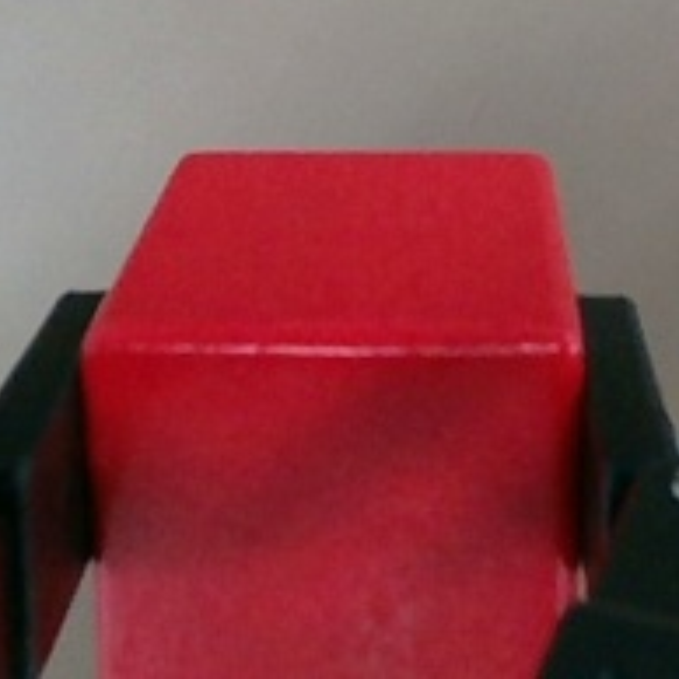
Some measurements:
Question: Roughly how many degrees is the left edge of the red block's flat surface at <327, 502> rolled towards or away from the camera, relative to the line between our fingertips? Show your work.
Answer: Normal (right, down, forward): [-0.07, 0.48, -0.88]
Line between the fingertips: [1.00, -0.01, -0.07]
Result: 1° away

